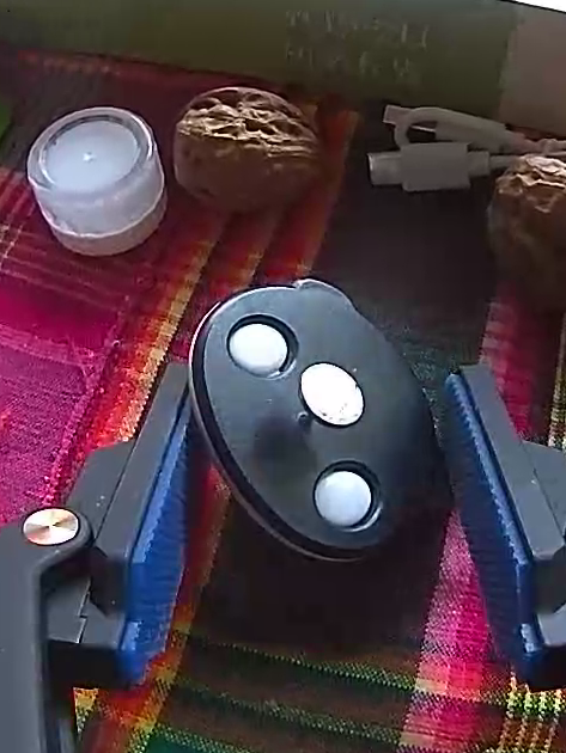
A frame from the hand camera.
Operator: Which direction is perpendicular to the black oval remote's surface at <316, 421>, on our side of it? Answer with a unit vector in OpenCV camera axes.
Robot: x=0.37, y=-0.42, z=-0.83
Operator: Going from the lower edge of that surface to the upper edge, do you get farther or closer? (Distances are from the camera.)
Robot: Farther.
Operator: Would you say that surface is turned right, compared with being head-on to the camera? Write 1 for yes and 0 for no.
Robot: 1
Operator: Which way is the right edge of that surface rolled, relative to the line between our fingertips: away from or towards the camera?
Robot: Away from the camera.
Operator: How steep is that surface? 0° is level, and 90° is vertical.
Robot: 24 degrees.
